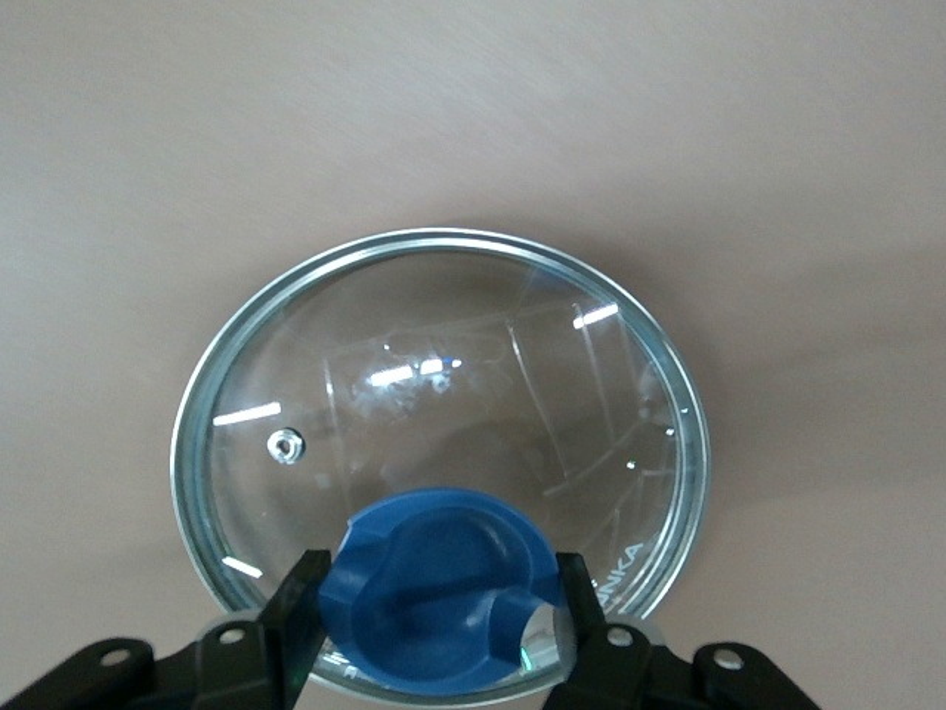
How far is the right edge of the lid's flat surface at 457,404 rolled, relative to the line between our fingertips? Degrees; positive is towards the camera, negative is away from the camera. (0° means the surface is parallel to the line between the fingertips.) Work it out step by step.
Normal (right, down, forward): (-0.04, 0.24, -0.97)
Line between the fingertips: (1.00, -0.02, -0.01)
Result: 2

